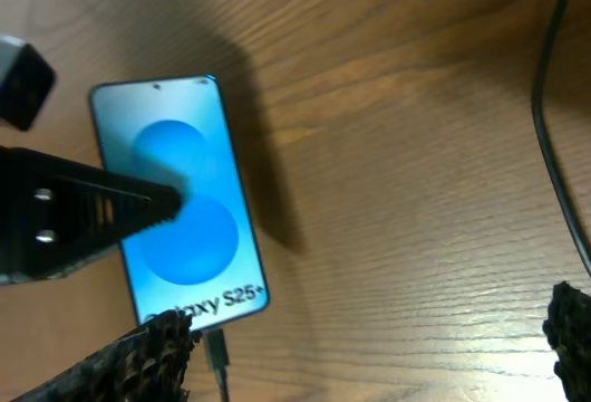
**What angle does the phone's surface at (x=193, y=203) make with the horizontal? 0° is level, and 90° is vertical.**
49°.

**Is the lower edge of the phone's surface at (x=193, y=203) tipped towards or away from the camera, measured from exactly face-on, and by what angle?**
6° towards.

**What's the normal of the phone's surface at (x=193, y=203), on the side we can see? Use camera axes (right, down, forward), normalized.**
x=0.17, y=-0.10, z=-0.98

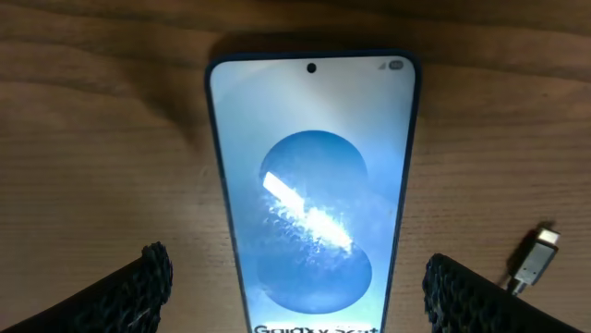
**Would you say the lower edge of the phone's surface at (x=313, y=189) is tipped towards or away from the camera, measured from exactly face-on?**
Away.

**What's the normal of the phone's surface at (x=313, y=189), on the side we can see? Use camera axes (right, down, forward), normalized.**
x=-0.01, y=0.44, z=-0.90

